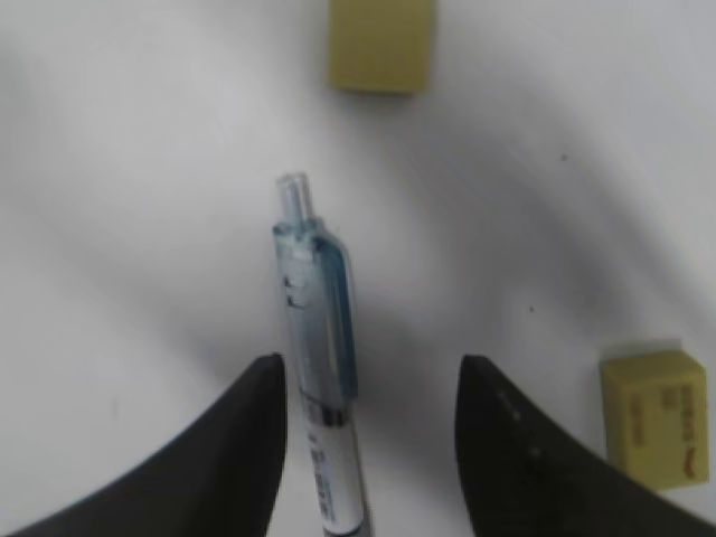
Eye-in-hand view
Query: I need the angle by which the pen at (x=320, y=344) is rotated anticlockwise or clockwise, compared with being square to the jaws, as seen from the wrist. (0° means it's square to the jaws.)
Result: 7° anticlockwise.
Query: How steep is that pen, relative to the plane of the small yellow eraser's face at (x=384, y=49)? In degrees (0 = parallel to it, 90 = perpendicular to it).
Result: 2°.
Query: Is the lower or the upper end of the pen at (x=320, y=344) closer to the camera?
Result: Upper.
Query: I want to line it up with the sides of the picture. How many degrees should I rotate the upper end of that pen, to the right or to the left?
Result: Turn it 8° right.
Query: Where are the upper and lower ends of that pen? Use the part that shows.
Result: (x=298, y=173) and (x=345, y=535)
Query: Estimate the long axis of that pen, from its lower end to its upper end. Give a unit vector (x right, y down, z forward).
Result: [-0.11, -0.95, -0.28]
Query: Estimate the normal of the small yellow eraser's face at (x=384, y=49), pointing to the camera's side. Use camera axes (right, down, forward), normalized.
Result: [-0.03, 0.33, -0.94]
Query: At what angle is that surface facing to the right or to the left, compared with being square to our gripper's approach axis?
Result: 1° left.
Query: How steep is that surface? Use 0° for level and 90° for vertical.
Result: 3°.
